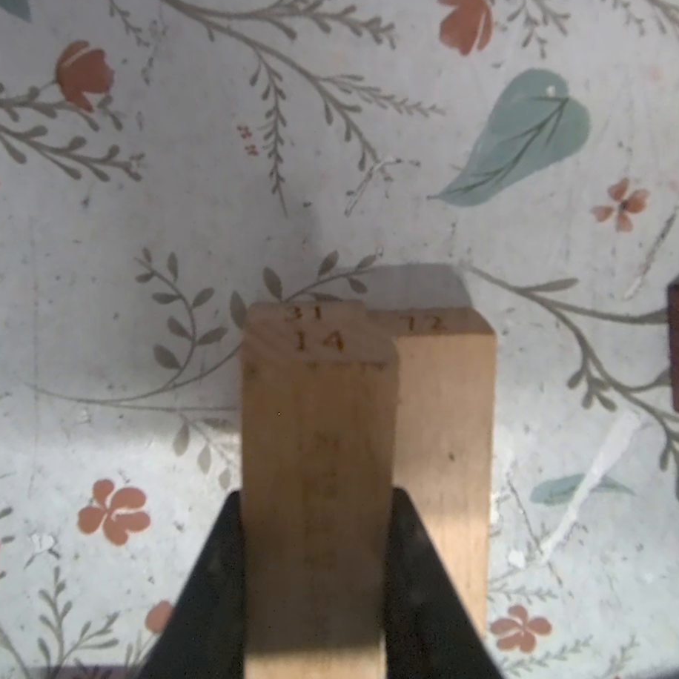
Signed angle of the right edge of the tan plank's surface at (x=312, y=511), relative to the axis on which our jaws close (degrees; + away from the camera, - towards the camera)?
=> 2
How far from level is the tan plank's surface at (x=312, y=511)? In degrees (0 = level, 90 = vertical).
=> 2 degrees
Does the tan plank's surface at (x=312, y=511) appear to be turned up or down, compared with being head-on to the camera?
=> down
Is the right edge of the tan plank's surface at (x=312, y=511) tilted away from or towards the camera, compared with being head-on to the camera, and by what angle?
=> away by 3 degrees
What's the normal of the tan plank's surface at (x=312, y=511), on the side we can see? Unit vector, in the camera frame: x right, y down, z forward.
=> [0.09, 0.40, -0.91]
